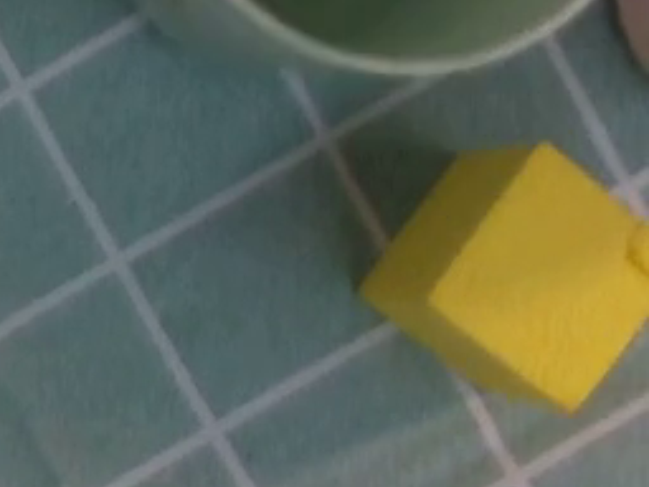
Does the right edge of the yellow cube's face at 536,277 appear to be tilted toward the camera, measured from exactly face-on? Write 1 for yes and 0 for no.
0
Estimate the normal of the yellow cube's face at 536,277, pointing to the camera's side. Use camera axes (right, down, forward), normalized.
[0.30, -0.03, -0.95]
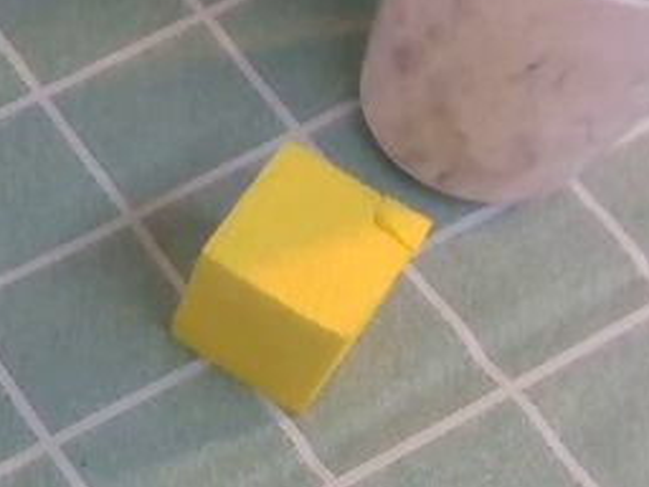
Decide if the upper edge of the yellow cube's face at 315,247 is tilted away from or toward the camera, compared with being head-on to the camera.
away from the camera
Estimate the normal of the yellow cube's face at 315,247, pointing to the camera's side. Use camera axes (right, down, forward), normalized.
[0.25, -0.53, -0.81]
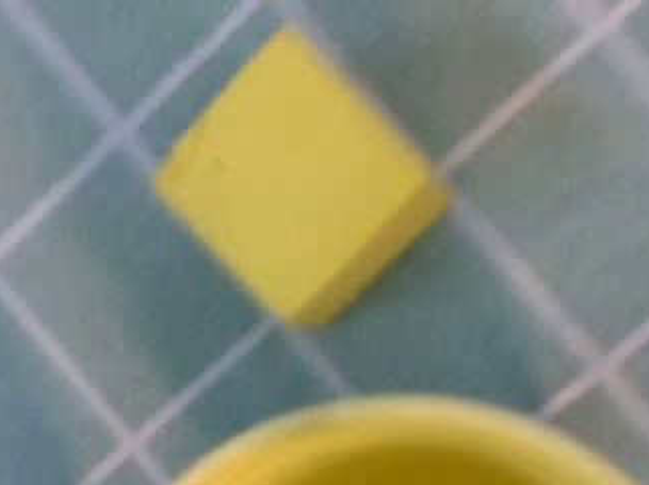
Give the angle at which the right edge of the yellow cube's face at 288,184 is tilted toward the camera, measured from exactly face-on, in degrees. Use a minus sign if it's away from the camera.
13
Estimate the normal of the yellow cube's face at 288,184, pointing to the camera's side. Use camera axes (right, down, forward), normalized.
[-0.20, -0.09, -0.98]
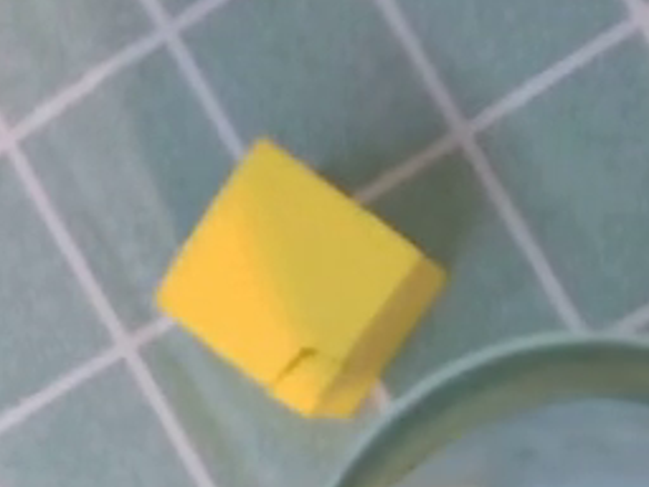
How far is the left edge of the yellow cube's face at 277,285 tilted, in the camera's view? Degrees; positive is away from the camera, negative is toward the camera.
14
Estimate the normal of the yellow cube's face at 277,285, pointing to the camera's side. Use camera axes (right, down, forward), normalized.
[-0.21, -0.09, -0.97]
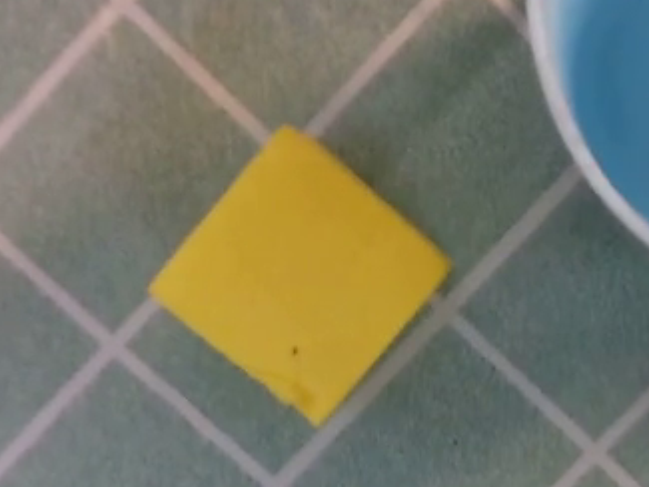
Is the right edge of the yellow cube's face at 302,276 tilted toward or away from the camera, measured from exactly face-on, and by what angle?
8 deg toward the camera
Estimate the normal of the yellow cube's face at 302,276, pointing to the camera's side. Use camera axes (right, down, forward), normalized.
[-0.11, -0.05, -0.99]
